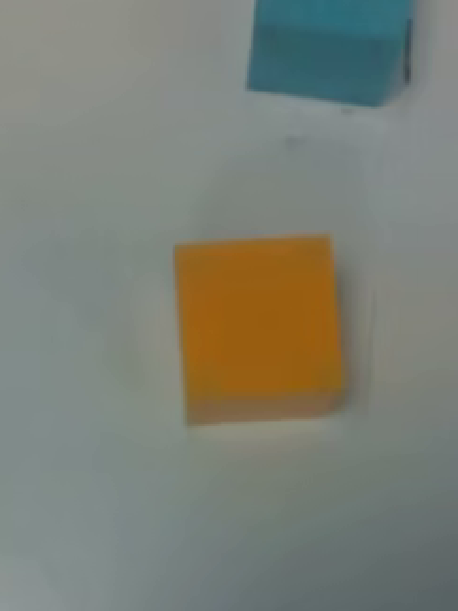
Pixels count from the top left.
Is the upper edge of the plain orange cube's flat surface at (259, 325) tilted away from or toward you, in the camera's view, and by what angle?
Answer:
14° away from me
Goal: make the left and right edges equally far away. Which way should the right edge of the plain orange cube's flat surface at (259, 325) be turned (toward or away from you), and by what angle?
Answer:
turn it 7° toward me
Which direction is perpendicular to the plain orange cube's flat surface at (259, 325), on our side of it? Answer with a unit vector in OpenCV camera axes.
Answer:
[0.09, -0.26, -0.96]
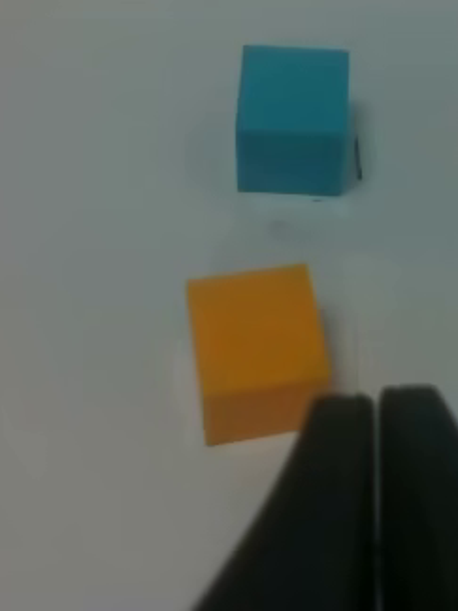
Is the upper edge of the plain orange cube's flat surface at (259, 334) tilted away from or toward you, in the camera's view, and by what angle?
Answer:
27° away from me
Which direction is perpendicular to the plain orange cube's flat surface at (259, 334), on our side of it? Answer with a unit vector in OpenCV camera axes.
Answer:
[0.03, -0.48, -0.88]
